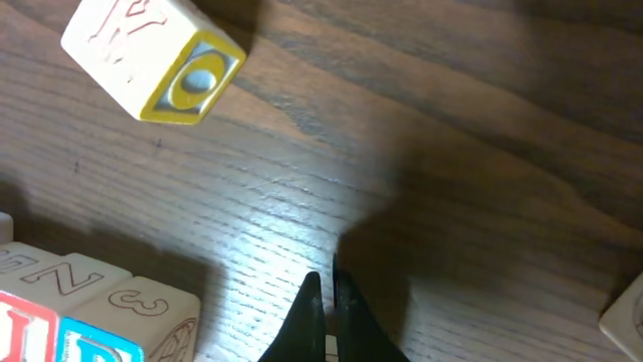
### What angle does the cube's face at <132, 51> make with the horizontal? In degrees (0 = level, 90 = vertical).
1 deg

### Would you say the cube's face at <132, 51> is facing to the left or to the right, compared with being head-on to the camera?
Left

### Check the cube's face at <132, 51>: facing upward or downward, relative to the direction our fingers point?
Up

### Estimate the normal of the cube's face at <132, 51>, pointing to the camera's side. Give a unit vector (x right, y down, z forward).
(-0.22, 0.13, -0.97)

